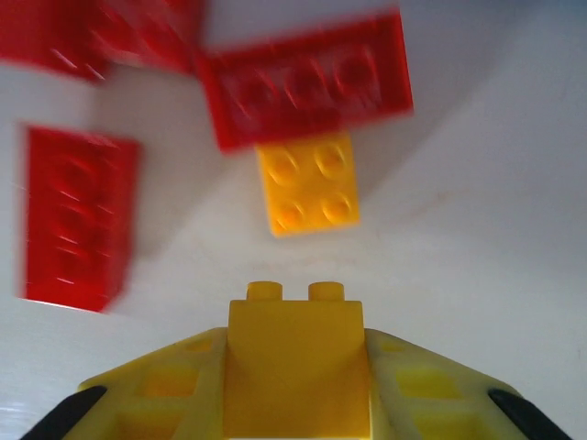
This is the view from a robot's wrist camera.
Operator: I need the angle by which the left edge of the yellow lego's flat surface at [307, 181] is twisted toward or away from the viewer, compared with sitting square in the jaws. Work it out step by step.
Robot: Normal (right, down, forward): (0.03, 0.20, -0.98)
Line between the fingertips: (1.00, 0.01, 0.00)
Result: 2° toward the viewer.
